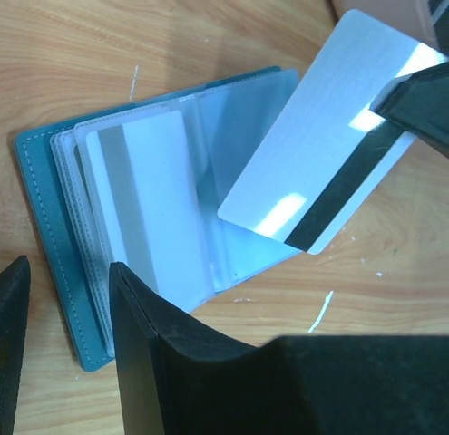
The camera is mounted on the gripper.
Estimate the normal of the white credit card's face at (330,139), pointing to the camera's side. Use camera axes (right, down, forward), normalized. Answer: [0.23, 0.44, -0.87]
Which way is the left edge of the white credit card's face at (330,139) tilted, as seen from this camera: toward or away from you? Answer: Toward.
